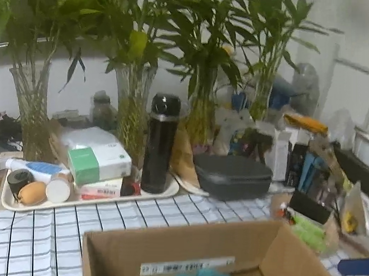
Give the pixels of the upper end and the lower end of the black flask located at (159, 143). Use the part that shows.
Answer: (167, 94) and (151, 193)
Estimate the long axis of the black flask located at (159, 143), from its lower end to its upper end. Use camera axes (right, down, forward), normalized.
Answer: (0.19, -0.93, -0.31)
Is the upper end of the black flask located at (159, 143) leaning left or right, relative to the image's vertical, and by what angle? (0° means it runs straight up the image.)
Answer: right by 9°
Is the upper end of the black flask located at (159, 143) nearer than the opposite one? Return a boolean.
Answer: true
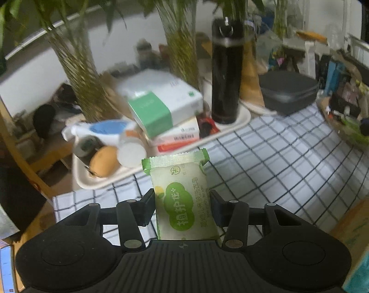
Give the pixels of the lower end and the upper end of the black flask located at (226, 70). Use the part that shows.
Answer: (223, 123) and (227, 17)
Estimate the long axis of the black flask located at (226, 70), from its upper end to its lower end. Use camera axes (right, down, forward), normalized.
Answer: (0.08, 0.70, 0.71)
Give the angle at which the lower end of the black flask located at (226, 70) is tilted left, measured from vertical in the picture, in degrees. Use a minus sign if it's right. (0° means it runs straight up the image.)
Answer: 2
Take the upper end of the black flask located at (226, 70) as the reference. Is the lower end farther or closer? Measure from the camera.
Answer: farther
